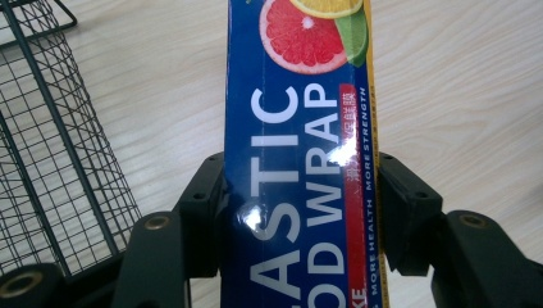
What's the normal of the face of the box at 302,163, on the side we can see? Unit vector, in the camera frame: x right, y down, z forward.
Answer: x=-0.07, y=-0.19, z=-0.98
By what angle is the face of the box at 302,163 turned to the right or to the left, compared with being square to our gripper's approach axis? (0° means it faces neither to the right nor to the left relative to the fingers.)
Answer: 5 degrees to the left
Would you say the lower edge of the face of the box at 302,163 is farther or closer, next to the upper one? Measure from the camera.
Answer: closer
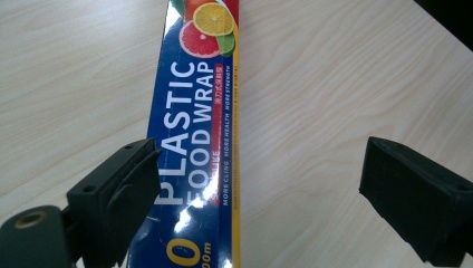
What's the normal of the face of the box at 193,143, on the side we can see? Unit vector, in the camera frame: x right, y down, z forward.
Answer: x=0.13, y=-0.38, z=-0.91
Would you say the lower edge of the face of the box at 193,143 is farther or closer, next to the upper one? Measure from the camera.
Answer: closer
